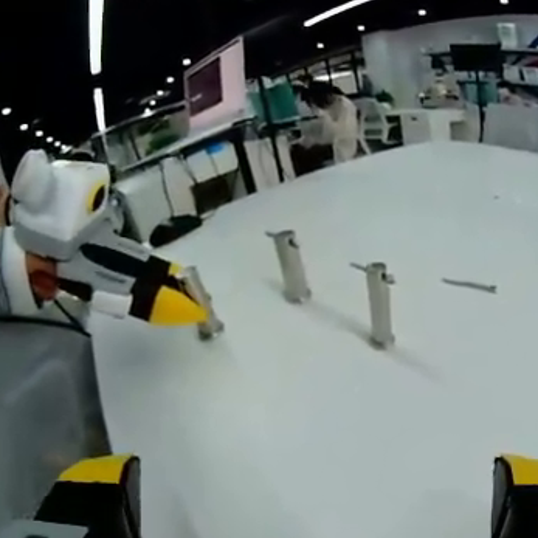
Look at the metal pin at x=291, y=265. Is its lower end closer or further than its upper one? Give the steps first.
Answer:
Ends: lower x=299, y=303; upper x=282, y=228
Axis, upper to lower (right, down, forward): [0.24, 0.86, 0.45]
Result: further
